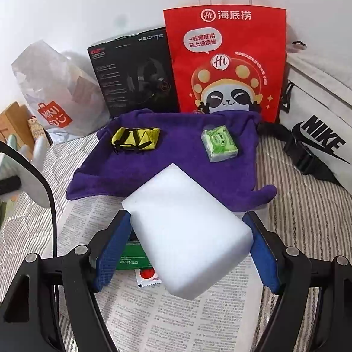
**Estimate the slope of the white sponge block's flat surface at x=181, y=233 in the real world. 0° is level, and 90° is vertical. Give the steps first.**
Normal (right, down, forward): [-0.35, -0.50, -0.79]
Up: [-0.17, -0.64, -0.75]
Result: 13 deg.

